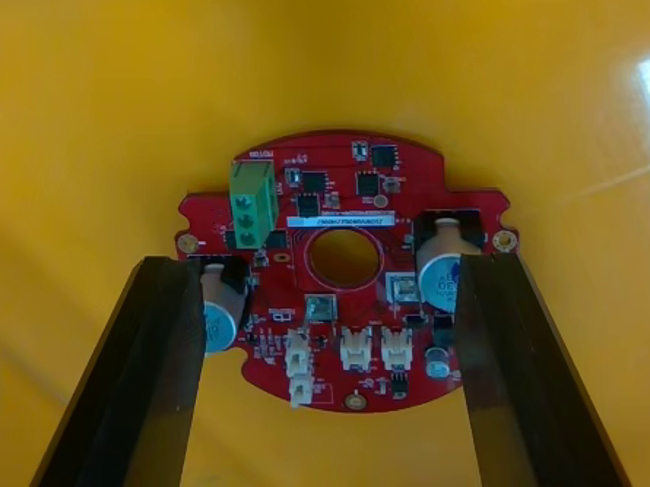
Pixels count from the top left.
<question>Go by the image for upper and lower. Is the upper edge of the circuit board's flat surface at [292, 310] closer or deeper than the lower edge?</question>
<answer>closer</answer>
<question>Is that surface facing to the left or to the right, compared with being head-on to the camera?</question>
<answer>left</answer>
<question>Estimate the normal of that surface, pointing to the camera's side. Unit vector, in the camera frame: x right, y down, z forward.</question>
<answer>(-0.10, 0.61, -0.79)</answer>
